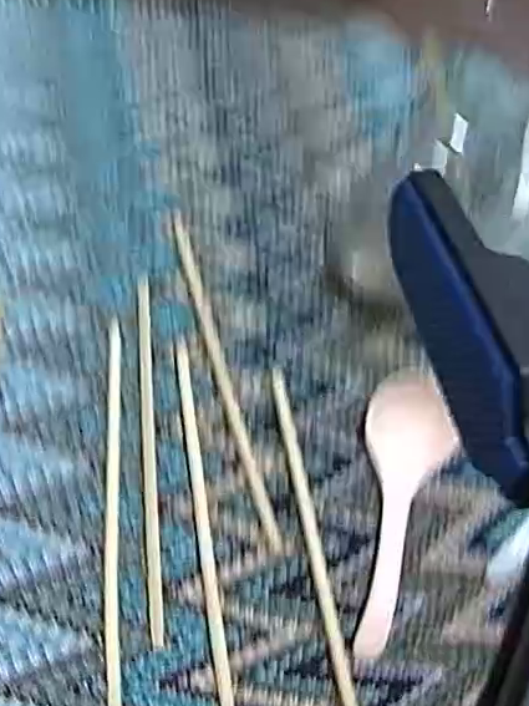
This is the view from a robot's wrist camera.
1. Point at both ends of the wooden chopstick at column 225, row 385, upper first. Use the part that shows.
column 175, row 216 and column 277, row 551
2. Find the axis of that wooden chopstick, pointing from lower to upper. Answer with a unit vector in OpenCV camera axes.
[-0.29, -0.87, 0.41]
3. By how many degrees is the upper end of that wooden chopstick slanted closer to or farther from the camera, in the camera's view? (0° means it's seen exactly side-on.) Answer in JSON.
{"direction": "farther", "degrees": 24}
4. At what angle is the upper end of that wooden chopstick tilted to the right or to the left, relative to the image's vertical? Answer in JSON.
{"direction": "left", "degrees": 17}
